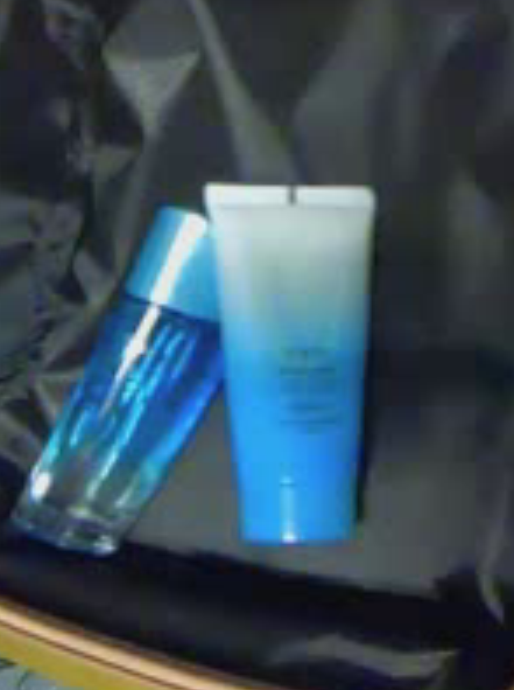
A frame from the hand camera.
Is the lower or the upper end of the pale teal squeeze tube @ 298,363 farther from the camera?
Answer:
The lower end.
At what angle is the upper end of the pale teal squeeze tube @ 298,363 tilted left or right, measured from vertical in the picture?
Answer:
1° left.
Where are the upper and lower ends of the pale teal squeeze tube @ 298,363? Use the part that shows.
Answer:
293,181 and 301,542
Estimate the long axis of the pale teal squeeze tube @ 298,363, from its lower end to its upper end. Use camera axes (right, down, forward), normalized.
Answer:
(-0.03, -0.97, -0.23)
